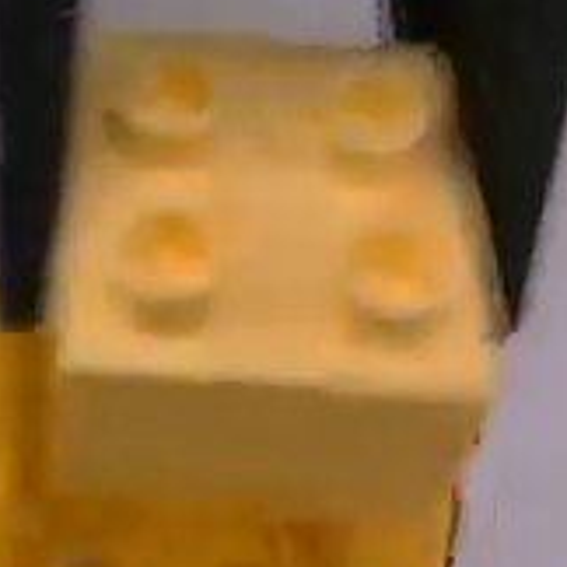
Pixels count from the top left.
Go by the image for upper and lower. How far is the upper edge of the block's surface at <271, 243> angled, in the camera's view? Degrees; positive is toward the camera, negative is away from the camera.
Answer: -36
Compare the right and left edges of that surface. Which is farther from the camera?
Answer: The right edge
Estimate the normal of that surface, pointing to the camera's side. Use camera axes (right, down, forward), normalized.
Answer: (0.16, -0.56, -0.81)
